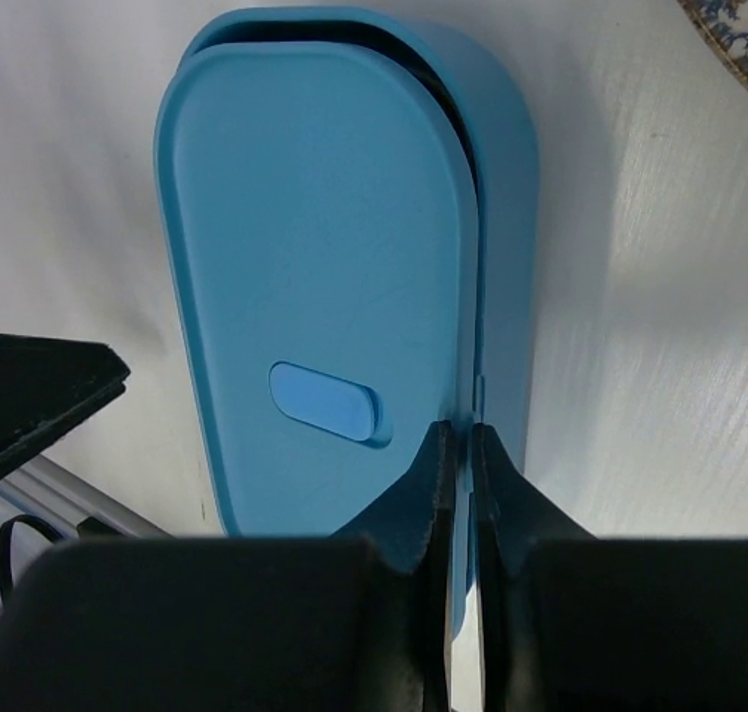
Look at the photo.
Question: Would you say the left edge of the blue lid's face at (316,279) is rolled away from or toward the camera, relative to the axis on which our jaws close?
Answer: Away from the camera.

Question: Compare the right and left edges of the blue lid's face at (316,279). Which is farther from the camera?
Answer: The left edge.

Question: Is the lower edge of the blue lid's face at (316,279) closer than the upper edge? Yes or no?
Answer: No.

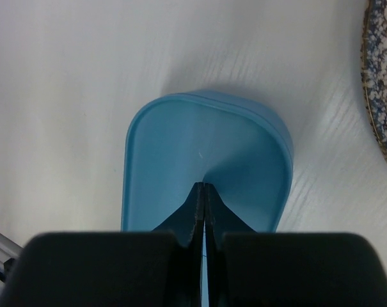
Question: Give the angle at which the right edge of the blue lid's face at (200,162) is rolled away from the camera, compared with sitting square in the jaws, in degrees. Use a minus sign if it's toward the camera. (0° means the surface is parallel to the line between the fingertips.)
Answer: -20

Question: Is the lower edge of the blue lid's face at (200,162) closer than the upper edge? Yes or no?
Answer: No.

